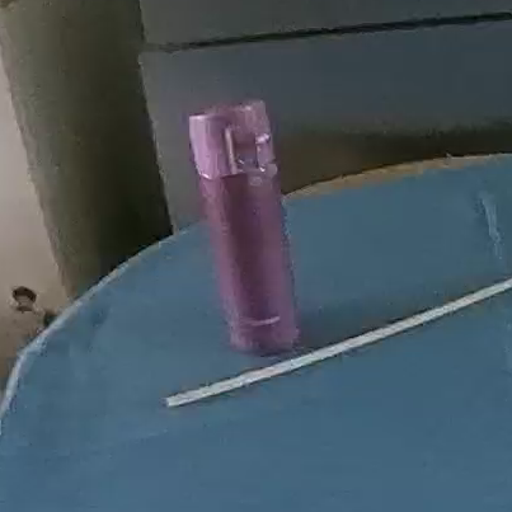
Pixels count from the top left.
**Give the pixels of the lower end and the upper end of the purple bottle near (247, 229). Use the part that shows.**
(267, 354) and (228, 104)

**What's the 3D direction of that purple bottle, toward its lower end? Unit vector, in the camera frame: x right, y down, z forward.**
(0.13, 0.85, 0.51)

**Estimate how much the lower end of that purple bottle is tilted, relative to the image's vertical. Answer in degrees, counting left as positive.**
-9

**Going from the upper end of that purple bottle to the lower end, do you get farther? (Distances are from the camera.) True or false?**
true

